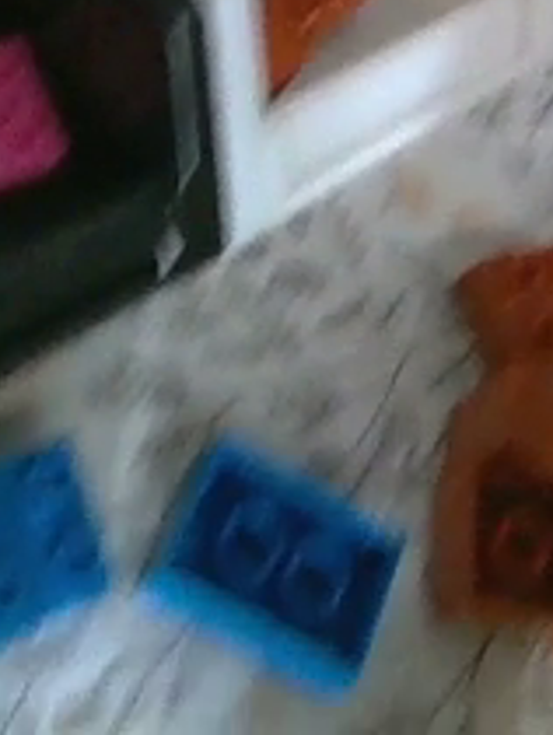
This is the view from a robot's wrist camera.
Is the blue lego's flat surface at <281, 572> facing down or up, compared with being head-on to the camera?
up
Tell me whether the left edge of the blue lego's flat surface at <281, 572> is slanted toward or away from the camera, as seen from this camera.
toward
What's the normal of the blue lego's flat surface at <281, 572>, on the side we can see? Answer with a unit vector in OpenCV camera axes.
(0.36, -0.28, -0.89)
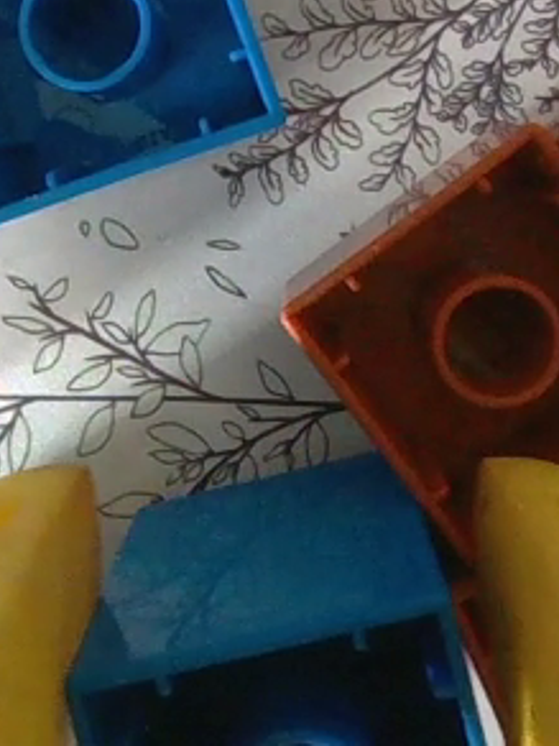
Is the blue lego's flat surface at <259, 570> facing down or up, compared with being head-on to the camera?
up
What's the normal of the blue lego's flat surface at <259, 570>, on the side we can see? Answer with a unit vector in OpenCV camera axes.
(-0.23, -0.96, -0.17)
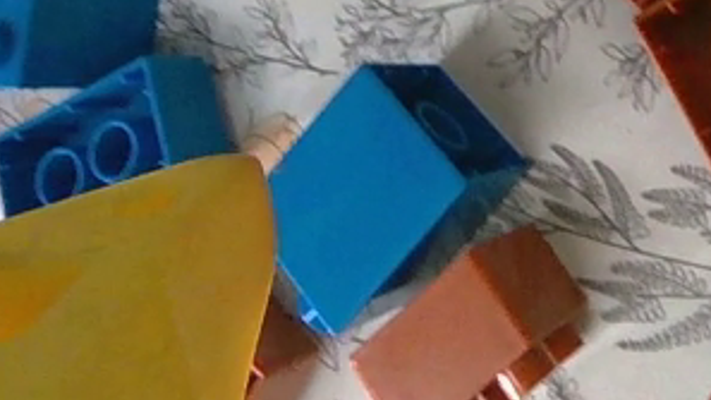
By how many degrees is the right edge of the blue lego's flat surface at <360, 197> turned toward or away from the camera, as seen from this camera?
32 degrees toward
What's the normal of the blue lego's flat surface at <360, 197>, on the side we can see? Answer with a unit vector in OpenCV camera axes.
(-0.53, 0.09, -0.84)
